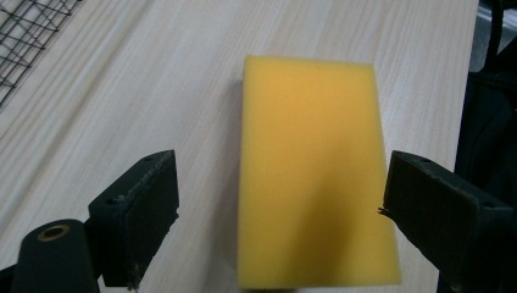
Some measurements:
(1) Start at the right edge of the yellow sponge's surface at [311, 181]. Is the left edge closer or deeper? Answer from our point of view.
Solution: closer
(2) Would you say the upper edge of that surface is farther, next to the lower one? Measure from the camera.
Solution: yes
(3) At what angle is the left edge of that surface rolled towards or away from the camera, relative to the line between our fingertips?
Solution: 5° towards the camera
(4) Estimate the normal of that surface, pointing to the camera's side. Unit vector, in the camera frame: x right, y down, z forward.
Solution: x=0.09, y=-0.27, z=-0.96
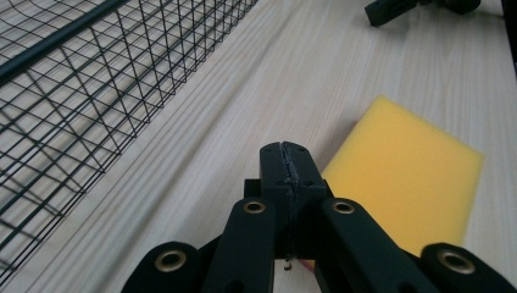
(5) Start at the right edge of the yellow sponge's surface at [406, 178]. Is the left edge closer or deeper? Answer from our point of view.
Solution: closer
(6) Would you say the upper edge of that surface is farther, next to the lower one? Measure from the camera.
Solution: yes
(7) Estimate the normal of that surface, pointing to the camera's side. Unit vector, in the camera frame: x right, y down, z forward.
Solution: x=0.15, y=-0.53, z=-0.84
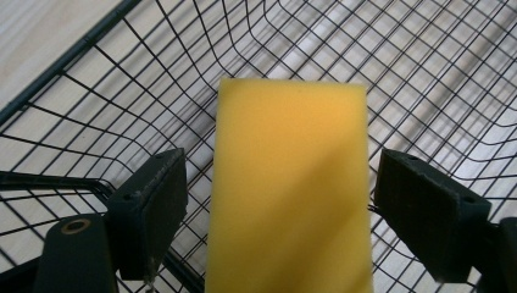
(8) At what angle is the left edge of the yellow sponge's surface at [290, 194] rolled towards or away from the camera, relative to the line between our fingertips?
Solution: 0°
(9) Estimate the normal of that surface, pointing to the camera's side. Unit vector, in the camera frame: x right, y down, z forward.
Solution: x=-0.01, y=-0.18, z=-0.98
